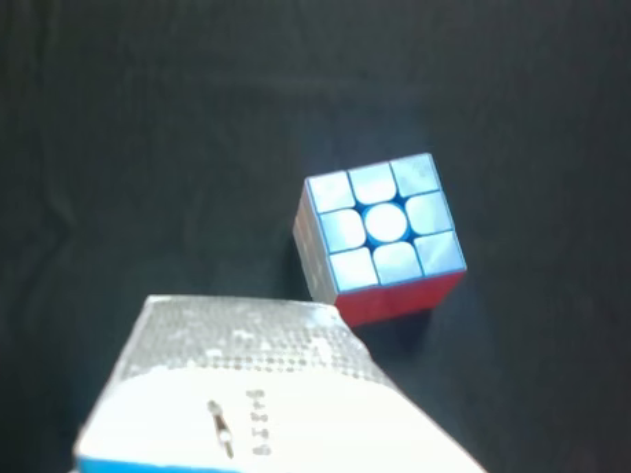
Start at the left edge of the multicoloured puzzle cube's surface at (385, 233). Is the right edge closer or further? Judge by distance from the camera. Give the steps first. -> Normal (right, down, forward): [0.10, -0.35, -0.93]
Result: further
